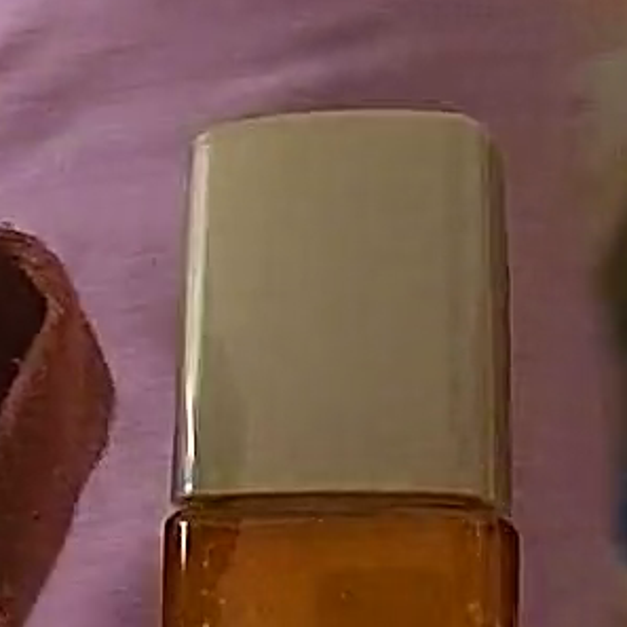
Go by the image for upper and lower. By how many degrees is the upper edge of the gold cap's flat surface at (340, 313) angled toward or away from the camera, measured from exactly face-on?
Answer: 17° away.
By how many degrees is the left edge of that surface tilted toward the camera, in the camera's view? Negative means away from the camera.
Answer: -6
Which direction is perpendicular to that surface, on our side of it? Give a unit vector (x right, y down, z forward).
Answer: x=-0.11, y=-0.29, z=-0.95
